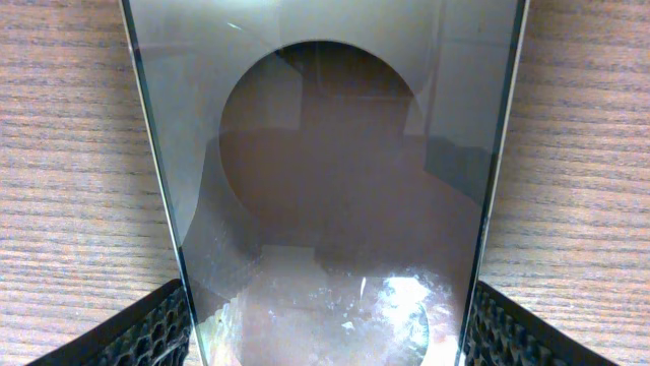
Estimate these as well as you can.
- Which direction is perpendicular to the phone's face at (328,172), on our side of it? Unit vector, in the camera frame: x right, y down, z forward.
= [-0.02, 0.35, -0.94]
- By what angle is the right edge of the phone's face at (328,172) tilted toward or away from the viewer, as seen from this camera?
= toward by 1°
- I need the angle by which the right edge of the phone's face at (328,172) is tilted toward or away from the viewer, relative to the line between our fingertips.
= toward by 1°
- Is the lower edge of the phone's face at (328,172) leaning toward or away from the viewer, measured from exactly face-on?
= away
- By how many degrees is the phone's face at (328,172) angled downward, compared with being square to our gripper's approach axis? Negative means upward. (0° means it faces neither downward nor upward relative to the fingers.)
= -6
